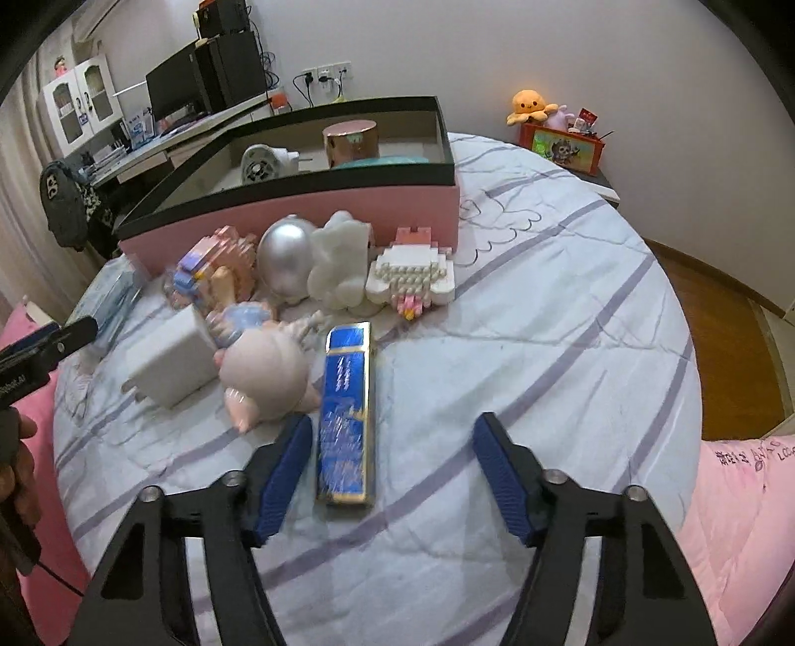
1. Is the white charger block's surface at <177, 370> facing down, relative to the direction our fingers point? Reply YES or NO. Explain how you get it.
Normal (right, down, forward): x=0.60, y=0.54, z=-0.59
Fingers: x=-0.02, y=-0.20, z=0.98
Result: YES
